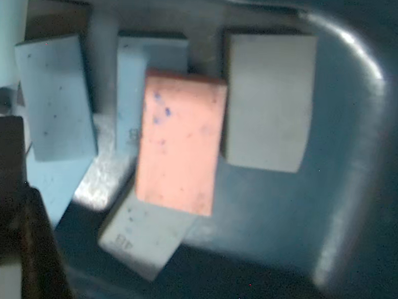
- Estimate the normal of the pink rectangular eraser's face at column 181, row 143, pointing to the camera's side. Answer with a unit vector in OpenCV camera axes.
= [0.15, 0.45, -0.88]
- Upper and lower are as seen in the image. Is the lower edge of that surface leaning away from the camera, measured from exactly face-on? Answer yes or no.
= Yes.
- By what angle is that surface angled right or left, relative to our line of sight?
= Right by 7 degrees.
